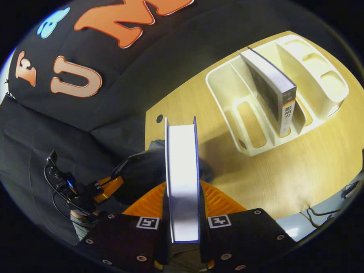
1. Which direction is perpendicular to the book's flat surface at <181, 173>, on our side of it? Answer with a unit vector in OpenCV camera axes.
x=-0.04, y=-0.26, z=-0.96
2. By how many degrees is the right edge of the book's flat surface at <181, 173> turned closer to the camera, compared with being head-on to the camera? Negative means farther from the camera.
2
